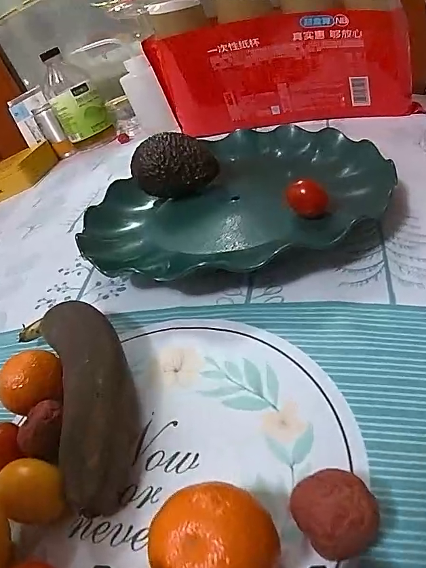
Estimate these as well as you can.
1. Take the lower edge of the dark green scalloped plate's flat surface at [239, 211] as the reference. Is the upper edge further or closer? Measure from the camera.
Further.
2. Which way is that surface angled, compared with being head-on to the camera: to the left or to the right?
To the left.
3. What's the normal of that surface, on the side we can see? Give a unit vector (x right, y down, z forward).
x=-0.29, y=-0.74, z=-0.61
